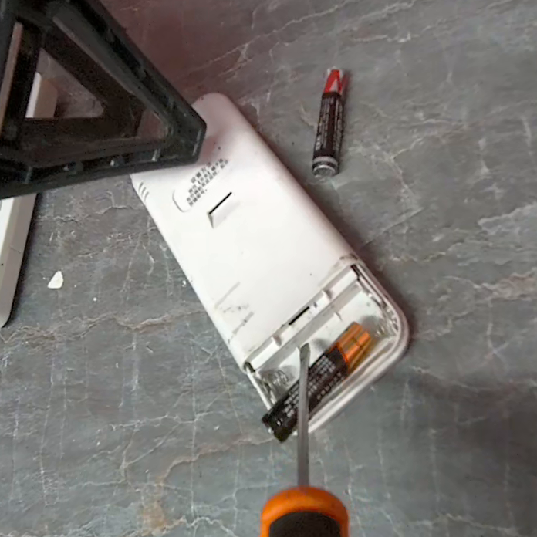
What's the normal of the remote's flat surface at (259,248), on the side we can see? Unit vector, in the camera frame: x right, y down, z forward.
x=-0.41, y=-0.36, z=-0.84
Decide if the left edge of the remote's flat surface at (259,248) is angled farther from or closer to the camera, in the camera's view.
farther
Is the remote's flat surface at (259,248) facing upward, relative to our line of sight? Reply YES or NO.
YES
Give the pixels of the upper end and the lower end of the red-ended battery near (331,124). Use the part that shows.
(339,69) and (323,177)
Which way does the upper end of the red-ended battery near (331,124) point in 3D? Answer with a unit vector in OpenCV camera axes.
x=0.17, y=-0.94, z=0.30
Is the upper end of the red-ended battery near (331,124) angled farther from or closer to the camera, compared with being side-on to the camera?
farther
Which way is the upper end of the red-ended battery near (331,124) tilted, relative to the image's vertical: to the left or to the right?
right
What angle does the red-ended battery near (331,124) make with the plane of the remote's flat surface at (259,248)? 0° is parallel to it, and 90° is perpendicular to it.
1 deg
